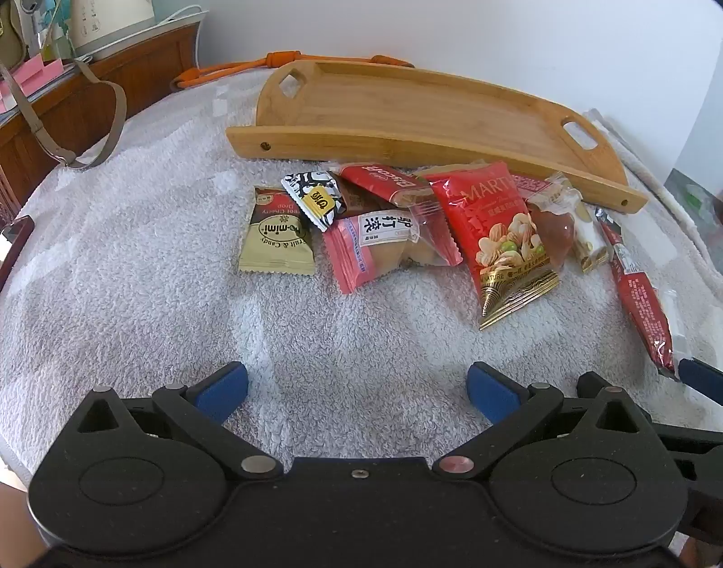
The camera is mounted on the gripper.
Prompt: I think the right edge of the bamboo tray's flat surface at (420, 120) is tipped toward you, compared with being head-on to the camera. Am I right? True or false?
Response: false

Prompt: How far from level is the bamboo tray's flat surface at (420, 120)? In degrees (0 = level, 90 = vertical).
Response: 5°

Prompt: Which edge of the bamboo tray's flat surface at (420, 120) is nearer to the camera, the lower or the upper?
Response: the lower edge

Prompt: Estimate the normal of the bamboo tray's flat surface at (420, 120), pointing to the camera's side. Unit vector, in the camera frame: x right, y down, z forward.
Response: (0.08, -0.64, -0.76)

